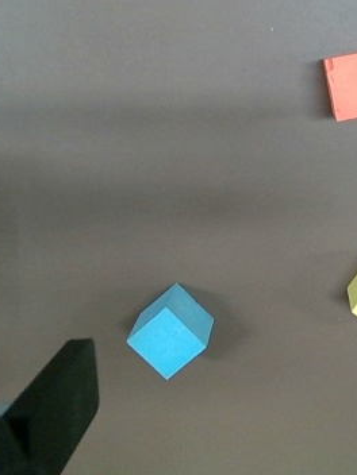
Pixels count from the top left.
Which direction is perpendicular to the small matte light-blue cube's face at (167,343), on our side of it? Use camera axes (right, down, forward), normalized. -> x=-0.20, y=0.34, z=-0.92
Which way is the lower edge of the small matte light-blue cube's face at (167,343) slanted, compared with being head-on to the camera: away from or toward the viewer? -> Away.
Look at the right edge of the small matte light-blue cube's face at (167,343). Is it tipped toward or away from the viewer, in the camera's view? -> Toward.
